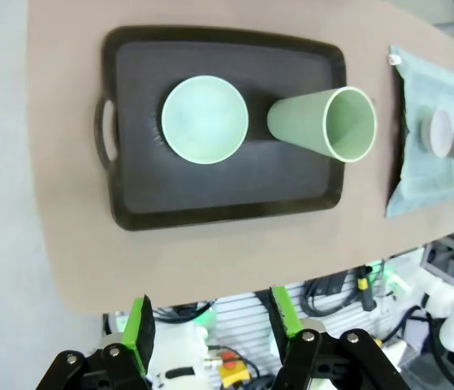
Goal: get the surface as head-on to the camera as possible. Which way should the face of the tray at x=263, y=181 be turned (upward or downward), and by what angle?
Turn it 14 degrees up
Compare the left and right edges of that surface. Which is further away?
Right
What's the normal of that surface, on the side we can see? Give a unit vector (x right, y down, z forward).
[0.32, 0.25, -0.91]
